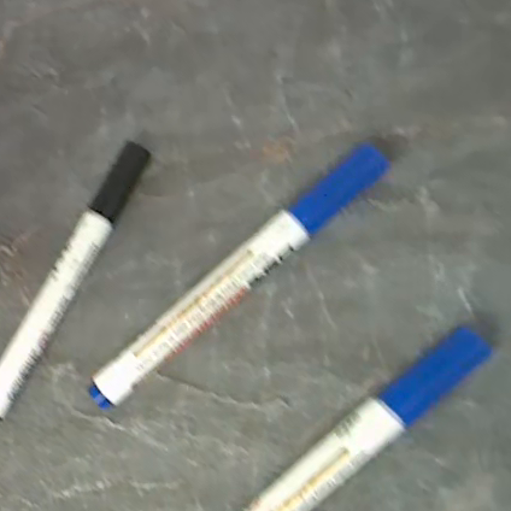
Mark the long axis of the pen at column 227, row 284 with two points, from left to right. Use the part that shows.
column 94, row 399 and column 380, row 151
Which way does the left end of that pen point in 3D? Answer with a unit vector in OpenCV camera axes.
[-0.74, 0.67, -0.01]
